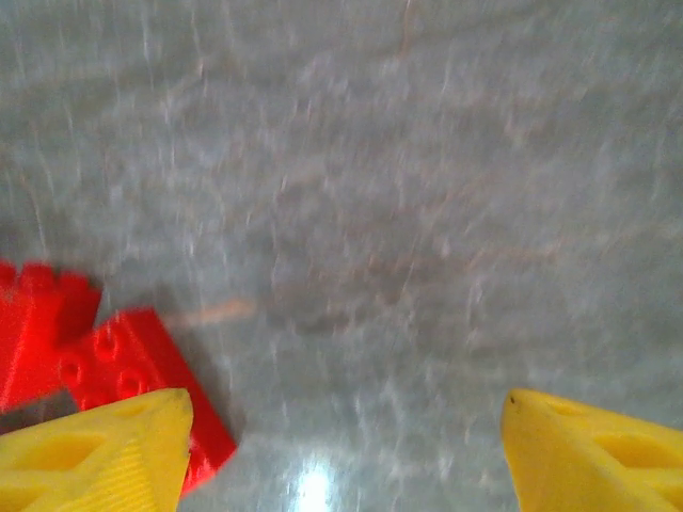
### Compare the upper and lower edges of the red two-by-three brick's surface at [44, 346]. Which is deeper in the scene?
the lower edge

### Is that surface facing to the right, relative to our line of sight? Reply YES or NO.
YES

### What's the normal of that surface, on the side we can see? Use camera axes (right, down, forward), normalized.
[0.95, 0.28, -0.15]

